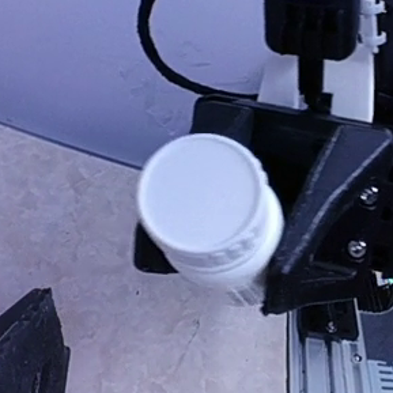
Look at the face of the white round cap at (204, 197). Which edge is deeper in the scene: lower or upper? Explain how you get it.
Normal (right, down, forward): (-0.17, -0.29, -0.94)
Result: the upper edge
